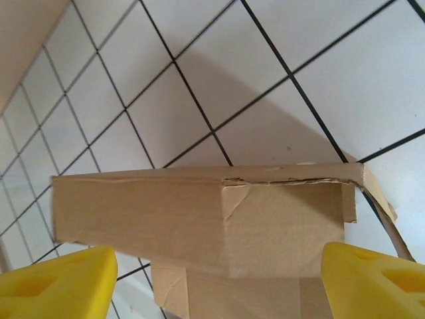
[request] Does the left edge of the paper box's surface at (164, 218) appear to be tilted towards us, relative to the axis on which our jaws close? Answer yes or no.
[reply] no
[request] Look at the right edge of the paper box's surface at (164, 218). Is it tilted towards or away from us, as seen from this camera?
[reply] towards
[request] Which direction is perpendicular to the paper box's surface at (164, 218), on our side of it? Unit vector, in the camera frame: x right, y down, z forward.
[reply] (-0.49, 0.04, -0.87)
